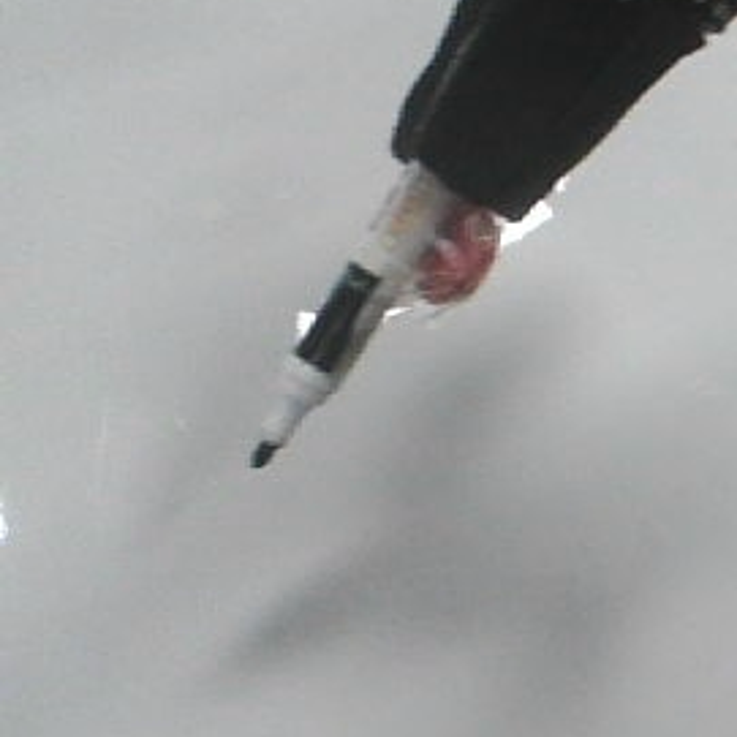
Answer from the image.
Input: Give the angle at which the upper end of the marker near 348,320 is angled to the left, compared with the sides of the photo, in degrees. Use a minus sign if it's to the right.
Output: -33
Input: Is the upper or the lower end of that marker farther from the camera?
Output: lower
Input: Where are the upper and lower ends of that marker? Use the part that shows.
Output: 439,178 and 253,465
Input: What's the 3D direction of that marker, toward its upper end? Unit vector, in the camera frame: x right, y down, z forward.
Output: (0.51, -0.83, -0.22)
